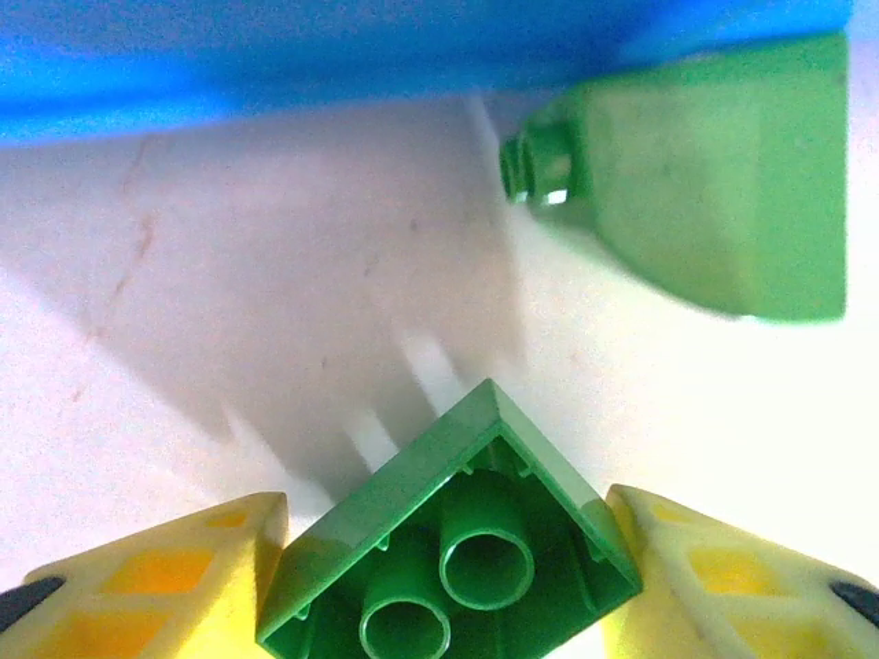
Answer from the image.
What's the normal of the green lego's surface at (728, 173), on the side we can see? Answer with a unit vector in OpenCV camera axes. [0.05, 0.25, -0.97]
